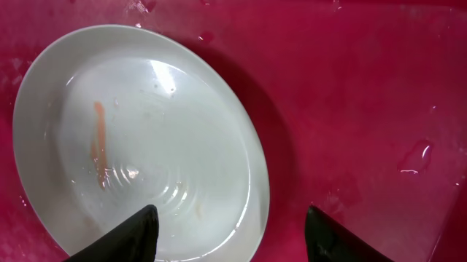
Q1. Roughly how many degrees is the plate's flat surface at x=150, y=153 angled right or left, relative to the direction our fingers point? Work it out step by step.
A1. Normal (right, down, forward): [-0.25, 0.23, -0.94]
Fingers: [0.00, -0.42, 0.91]
Result: 15° left

